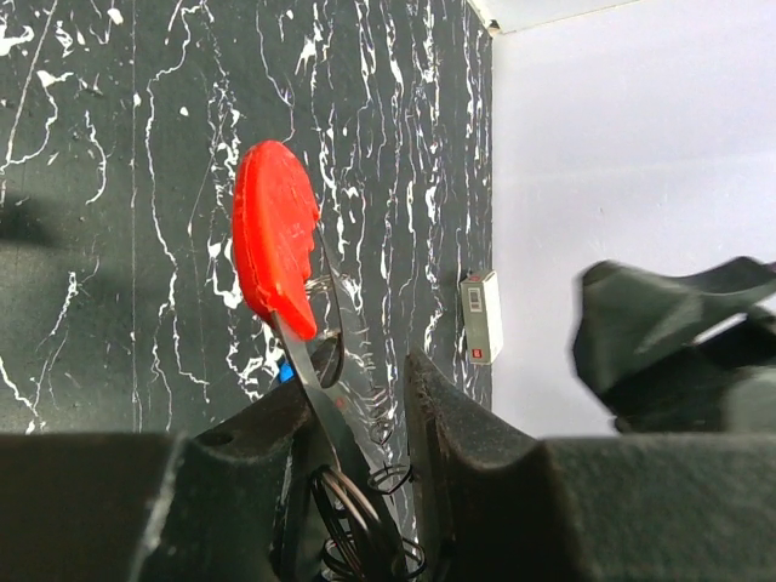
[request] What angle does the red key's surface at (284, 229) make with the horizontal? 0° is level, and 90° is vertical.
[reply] 26 degrees.
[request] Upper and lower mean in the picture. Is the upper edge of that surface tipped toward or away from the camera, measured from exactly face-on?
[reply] Away from the camera.
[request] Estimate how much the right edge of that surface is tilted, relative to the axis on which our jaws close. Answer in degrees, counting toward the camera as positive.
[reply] -65
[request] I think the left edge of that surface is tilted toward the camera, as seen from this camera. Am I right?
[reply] Yes.
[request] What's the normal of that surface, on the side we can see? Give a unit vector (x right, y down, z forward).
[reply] [0.91, -0.35, -0.21]
